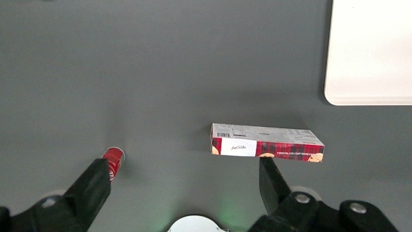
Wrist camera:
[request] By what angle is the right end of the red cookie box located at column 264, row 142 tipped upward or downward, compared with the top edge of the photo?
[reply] 3 degrees down
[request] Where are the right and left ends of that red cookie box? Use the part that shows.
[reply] column 324, row 146 and column 209, row 139
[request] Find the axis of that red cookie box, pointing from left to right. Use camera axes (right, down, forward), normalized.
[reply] [1.00, 0.06, 0.03]
